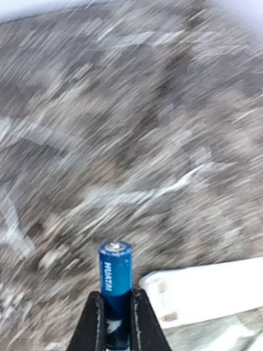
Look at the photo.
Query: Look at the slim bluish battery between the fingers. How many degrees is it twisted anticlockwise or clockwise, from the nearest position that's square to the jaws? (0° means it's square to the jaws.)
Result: Clockwise by 1°.
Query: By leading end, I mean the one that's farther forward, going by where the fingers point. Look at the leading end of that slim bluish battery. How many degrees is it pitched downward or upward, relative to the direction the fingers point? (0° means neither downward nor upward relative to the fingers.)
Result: Upward by 60°.
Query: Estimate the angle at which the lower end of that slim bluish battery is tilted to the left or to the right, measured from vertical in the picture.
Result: 0°.
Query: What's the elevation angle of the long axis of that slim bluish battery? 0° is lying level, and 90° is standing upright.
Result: 27°.
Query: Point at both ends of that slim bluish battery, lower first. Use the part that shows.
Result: <117, 350> and <117, 242>
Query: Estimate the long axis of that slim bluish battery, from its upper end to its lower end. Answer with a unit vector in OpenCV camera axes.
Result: (0.01, 1.00, -0.02)
